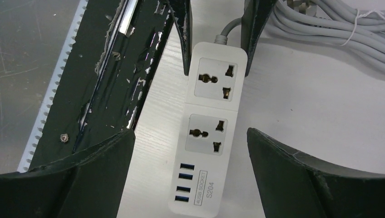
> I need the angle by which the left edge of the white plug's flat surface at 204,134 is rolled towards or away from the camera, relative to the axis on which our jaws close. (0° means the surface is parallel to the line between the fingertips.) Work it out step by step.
Normal (right, down, forward): [0.01, 0.08, -1.00]
Line between the fingertips: [1.00, 0.00, 0.00]
Result: 1 degree towards
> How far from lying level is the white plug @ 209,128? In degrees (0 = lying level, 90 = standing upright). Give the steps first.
Ends: lower 196,217; upper 221,44
Axis, upper to lower (right, down, forward): [-0.13, 0.99, 0.08]
Up: [-0.09, -0.07, -0.99]
Result: 8 degrees
